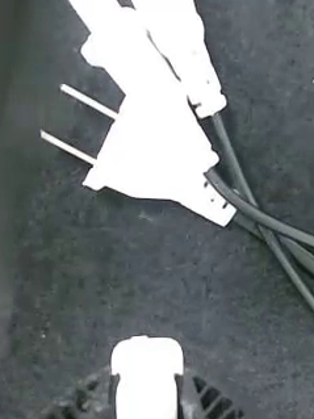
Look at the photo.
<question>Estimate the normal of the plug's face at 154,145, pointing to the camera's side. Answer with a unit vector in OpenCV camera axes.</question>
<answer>(-0.28, 0.36, -0.89)</answer>
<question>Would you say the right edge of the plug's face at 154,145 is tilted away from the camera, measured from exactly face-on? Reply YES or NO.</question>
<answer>NO</answer>
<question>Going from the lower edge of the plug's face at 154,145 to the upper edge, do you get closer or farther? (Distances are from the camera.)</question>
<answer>closer</answer>
